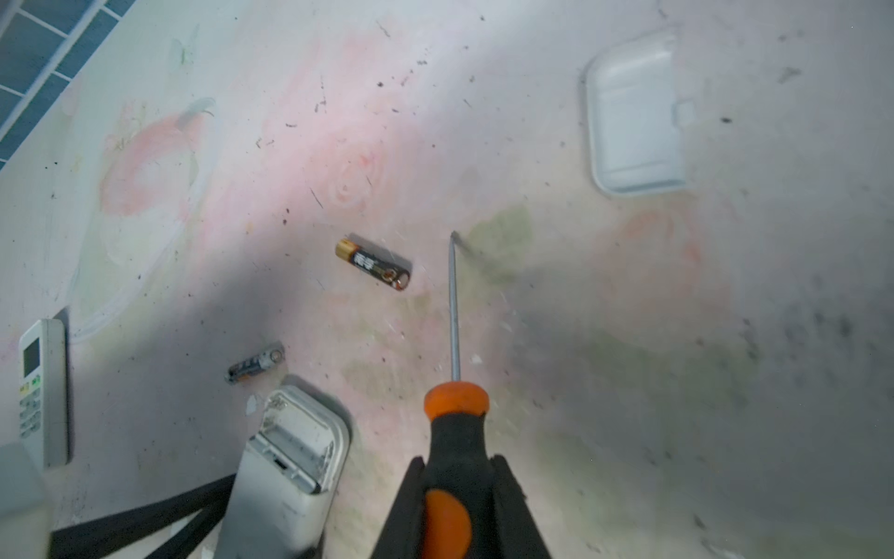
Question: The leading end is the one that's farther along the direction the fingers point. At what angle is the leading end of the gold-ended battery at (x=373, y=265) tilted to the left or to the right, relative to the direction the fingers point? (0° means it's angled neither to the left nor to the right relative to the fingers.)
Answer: to the left by 57°

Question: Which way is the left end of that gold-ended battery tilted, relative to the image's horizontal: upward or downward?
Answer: upward

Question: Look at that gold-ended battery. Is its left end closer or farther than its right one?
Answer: farther

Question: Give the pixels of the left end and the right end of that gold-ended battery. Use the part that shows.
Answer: (x=336, y=244) and (x=408, y=284)

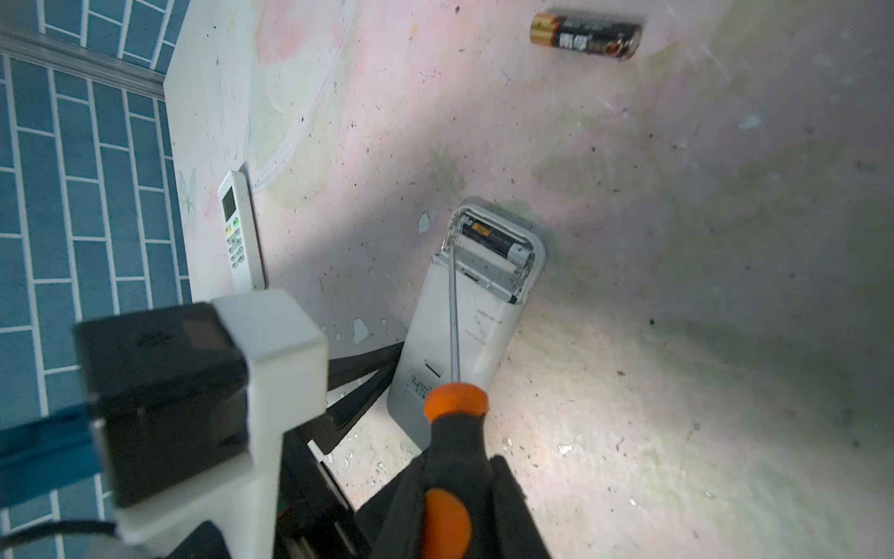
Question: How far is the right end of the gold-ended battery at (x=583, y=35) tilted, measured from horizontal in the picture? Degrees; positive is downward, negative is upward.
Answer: 8

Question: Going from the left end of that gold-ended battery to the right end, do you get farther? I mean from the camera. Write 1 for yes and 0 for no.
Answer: 0

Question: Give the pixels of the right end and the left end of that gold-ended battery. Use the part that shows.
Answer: (x=639, y=42) and (x=530, y=28)

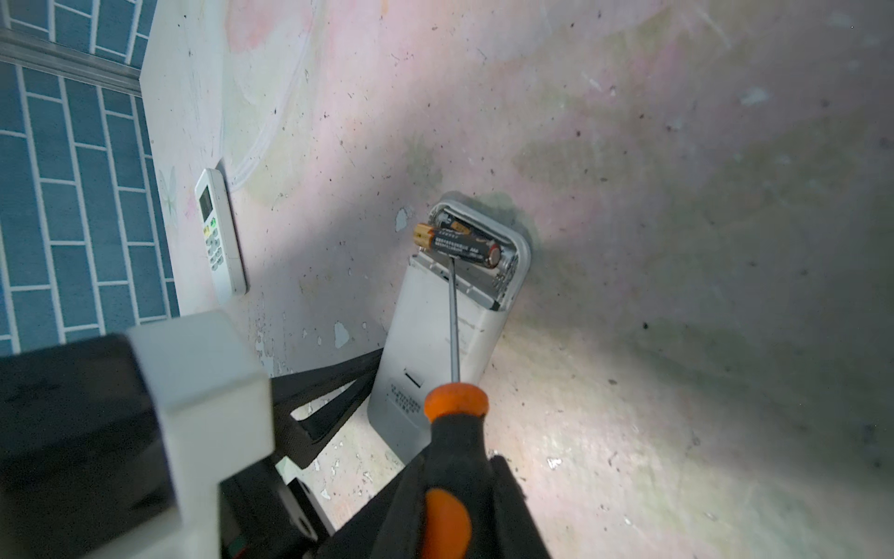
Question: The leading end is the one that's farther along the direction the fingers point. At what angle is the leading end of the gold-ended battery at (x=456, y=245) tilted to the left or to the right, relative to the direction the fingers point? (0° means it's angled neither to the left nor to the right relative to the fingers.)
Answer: to the left by 60°

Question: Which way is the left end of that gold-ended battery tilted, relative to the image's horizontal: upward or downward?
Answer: upward

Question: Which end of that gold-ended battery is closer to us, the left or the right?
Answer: the right end

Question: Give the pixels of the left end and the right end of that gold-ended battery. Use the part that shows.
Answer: (x=413, y=232) and (x=500, y=257)

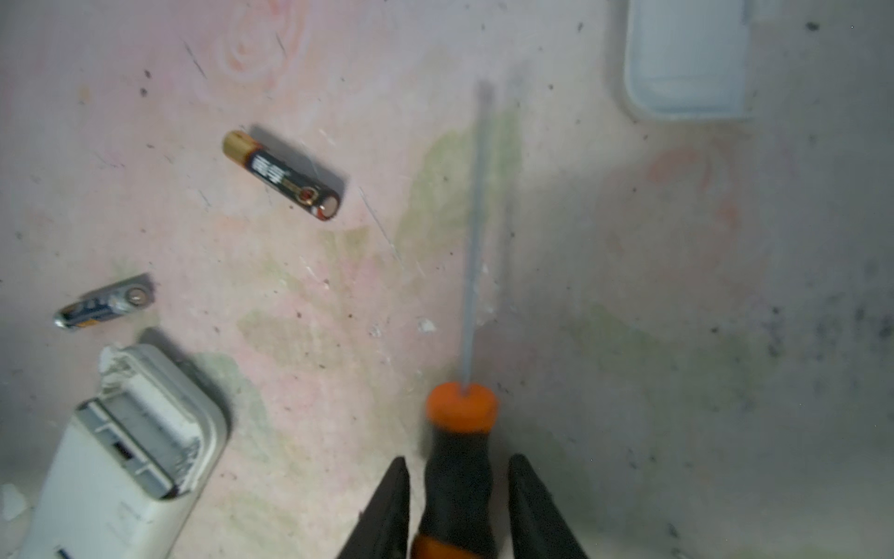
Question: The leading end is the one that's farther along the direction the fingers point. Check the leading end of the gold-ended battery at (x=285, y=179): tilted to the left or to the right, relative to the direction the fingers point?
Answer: to the left

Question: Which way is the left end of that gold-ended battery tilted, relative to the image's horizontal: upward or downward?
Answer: upward

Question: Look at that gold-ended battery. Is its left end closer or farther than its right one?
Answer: farther

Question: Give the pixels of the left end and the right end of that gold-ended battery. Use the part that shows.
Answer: (x=224, y=137) and (x=335, y=213)

